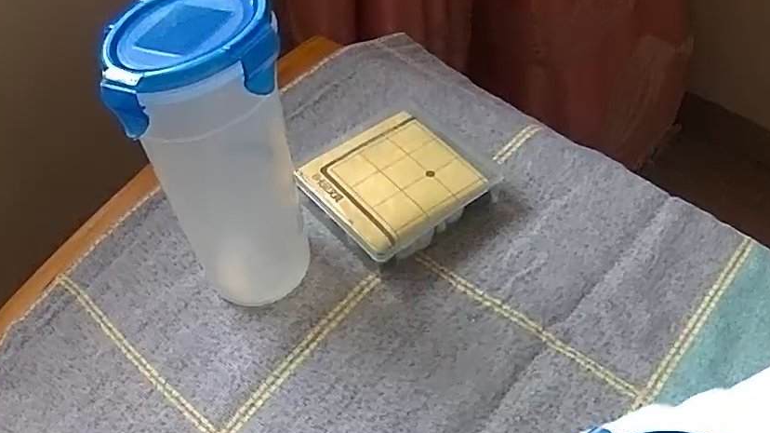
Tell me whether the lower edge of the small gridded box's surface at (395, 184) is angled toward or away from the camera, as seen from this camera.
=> toward
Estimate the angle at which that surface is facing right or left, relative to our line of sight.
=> 2 deg left
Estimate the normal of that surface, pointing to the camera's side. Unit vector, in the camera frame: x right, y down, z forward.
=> x=-0.04, y=-0.64, z=-0.77
